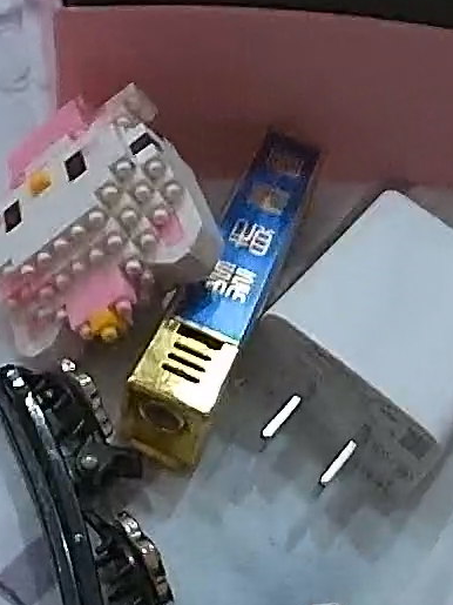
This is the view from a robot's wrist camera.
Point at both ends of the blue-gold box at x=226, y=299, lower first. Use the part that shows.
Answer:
x=145, y=454 and x=301, y=141
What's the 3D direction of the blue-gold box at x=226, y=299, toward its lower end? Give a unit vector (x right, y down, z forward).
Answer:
(-0.35, 0.68, -0.64)
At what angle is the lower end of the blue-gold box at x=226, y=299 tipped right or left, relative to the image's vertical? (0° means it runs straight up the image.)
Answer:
Left by 27°
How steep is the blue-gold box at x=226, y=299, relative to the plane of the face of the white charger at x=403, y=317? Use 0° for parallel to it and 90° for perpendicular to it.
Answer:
1°
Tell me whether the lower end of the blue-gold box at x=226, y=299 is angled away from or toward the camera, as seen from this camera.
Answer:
Toward
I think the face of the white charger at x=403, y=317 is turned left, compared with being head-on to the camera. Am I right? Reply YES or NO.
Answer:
NO
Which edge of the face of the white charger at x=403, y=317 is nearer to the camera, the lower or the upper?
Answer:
Lower
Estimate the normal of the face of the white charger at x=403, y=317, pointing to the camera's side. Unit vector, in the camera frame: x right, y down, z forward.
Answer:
(0.17, -0.63, -0.76)
